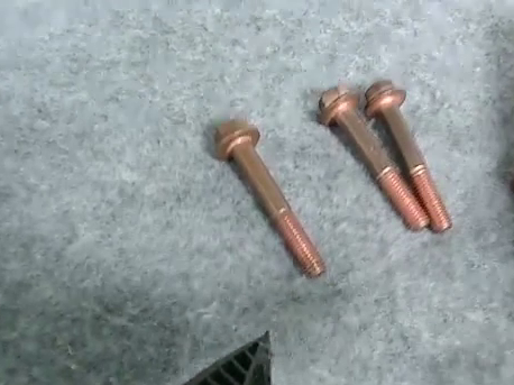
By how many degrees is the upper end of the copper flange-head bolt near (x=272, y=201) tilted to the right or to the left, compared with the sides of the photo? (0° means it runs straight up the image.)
32° to the left
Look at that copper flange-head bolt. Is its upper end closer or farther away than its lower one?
Farther away
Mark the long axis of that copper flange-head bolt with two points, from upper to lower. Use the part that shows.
(x=224, y=122) and (x=318, y=276)
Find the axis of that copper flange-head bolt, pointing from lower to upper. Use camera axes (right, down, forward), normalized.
x=-0.48, y=-0.79, z=0.37
